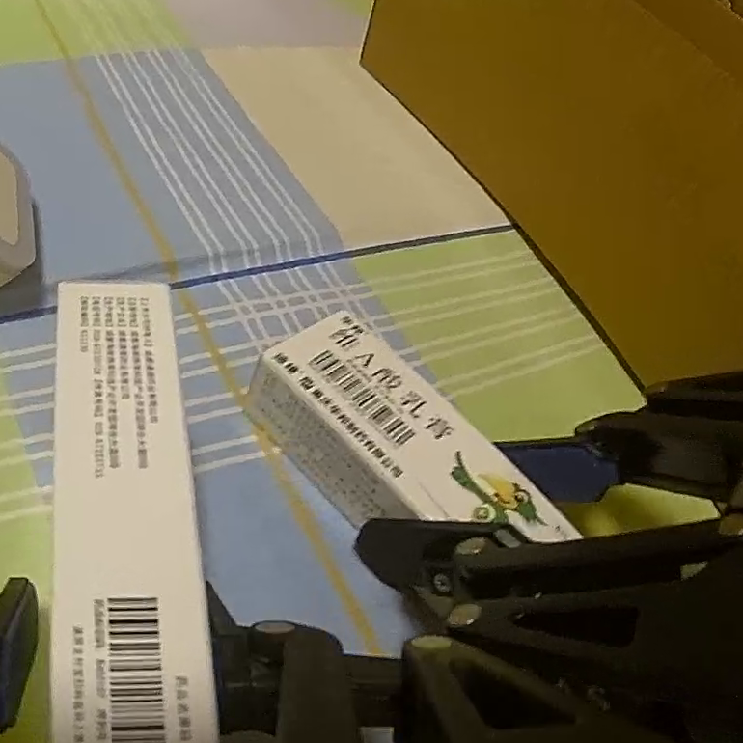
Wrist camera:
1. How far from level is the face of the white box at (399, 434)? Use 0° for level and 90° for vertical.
4 degrees
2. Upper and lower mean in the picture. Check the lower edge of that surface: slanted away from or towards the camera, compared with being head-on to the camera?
towards
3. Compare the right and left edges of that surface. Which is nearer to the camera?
left
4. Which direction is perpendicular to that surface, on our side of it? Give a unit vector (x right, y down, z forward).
[0.29, -0.64, -0.71]
